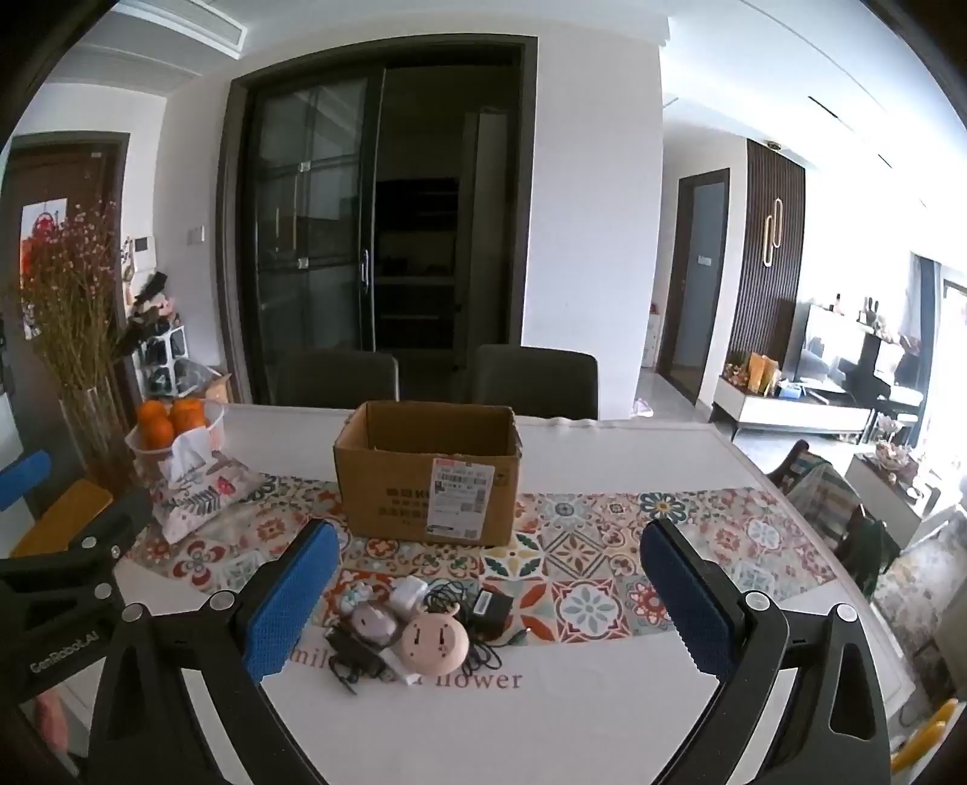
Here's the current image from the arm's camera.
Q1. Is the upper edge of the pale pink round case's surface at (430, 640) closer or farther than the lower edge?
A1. Farther.

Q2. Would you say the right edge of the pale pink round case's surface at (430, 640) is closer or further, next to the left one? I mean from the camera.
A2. Closer.

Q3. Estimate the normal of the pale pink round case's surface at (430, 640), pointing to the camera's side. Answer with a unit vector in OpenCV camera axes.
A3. x=-0.20, y=-0.84, z=-0.50

